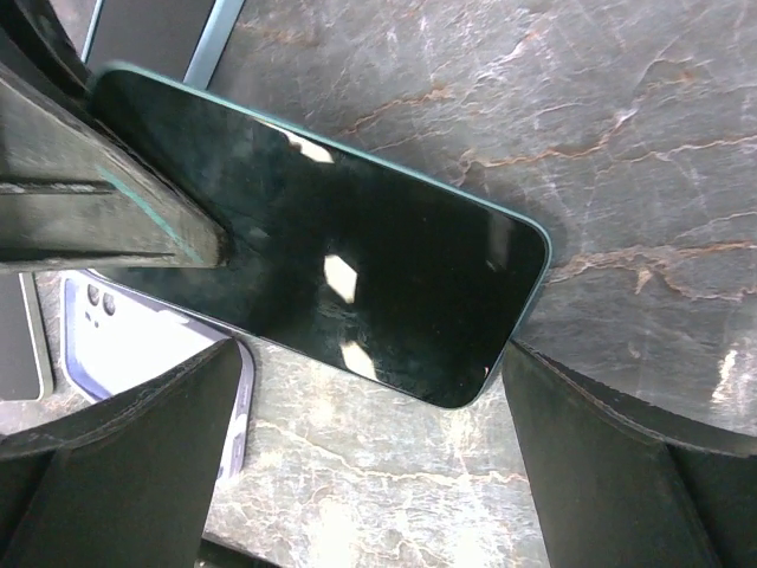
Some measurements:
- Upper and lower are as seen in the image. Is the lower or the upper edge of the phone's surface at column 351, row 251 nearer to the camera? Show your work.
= Normal (right, down, forward): (-0.13, 0.36, -0.92)
Result: upper
